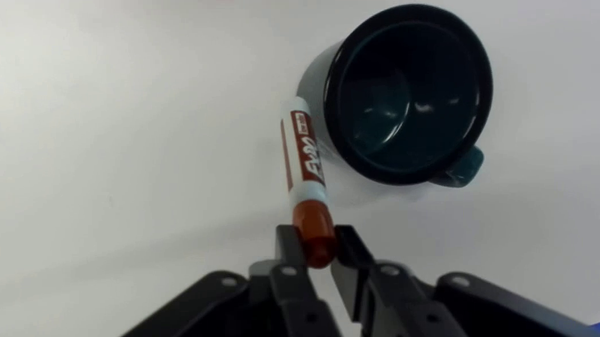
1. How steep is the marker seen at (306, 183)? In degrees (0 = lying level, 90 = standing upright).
57°
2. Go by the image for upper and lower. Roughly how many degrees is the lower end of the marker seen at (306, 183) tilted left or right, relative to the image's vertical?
9° right
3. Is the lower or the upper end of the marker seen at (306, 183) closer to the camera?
the lower end
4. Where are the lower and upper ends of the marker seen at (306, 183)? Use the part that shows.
(320, 267) and (293, 97)
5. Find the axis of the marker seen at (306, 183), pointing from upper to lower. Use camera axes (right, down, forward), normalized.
[0.09, 0.62, -0.78]
